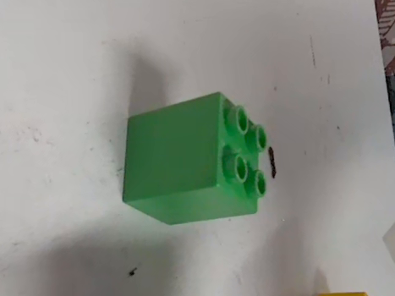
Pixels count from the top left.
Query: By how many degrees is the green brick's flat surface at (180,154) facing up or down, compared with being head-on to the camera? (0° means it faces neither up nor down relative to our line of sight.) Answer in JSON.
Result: {"direction": "up", "degrees": 23}
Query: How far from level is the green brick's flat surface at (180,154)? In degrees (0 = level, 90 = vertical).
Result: 90 degrees
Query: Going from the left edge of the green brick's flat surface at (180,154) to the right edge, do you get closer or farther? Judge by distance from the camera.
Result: closer
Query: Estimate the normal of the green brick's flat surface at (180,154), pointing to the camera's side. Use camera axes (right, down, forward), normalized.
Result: [-0.49, -0.35, -0.80]
